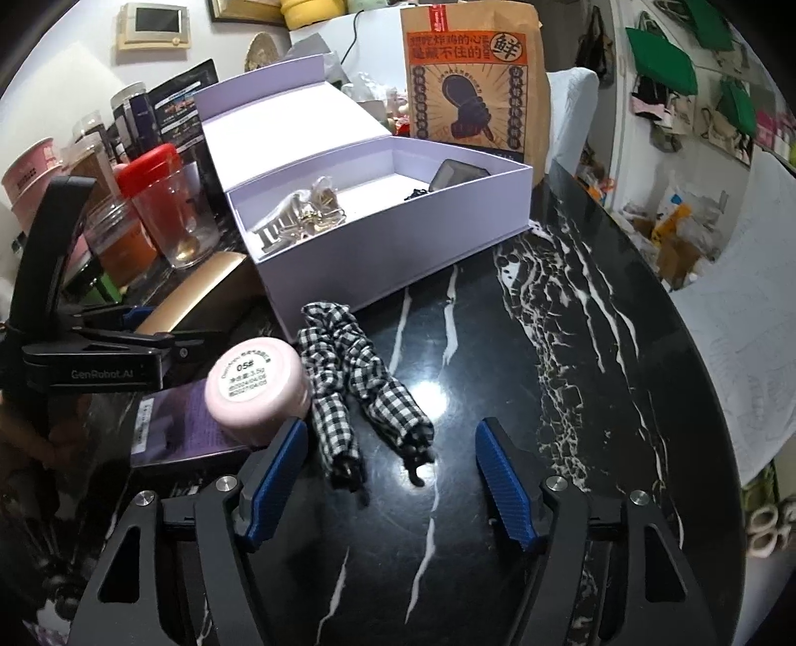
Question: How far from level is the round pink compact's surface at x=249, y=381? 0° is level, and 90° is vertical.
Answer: 2°

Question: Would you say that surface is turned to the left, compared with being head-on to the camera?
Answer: Yes

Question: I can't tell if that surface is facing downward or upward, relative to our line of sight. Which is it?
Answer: Up

